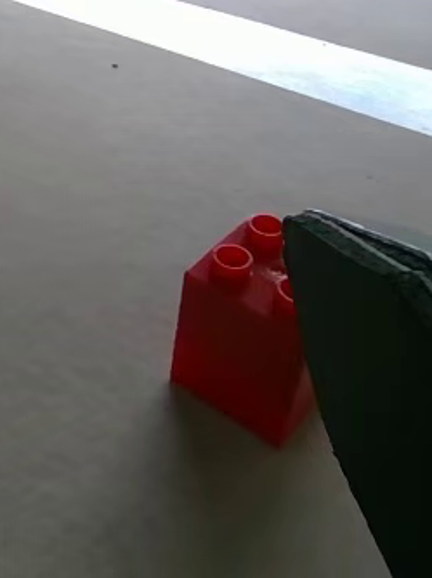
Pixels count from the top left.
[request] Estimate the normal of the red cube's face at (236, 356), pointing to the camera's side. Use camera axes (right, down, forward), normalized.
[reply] [-0.52, 0.51, -0.68]
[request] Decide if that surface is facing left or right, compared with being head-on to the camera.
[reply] left
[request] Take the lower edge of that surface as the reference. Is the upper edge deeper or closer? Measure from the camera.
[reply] closer
